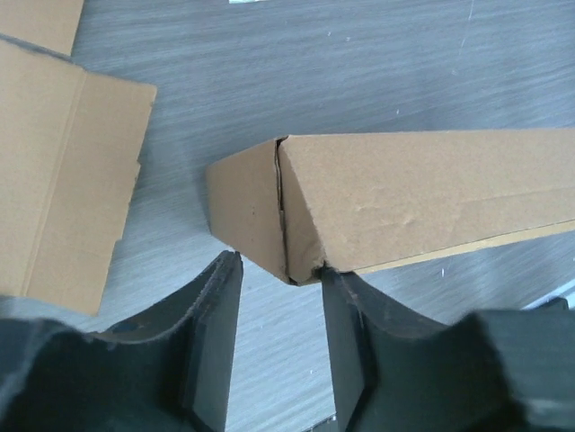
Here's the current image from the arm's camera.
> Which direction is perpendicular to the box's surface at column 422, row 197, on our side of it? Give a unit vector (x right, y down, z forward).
[0.32, -0.47, -0.82]
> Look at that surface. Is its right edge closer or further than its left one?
Further
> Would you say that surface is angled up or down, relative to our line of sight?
Up
